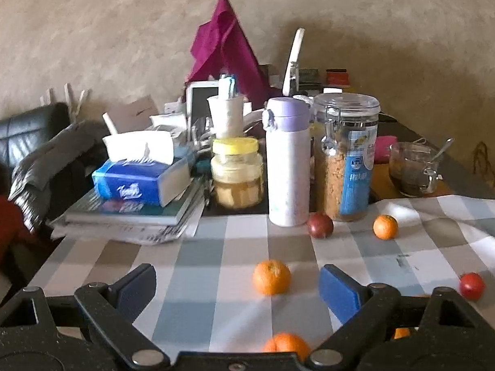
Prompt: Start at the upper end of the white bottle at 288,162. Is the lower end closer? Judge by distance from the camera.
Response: No

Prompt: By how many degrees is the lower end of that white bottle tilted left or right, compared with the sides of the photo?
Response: 1 degree right

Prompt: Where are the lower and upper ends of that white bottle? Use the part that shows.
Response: 289,227 and 285,97

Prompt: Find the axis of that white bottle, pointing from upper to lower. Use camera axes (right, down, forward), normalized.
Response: (0.07, 0.91, 0.41)

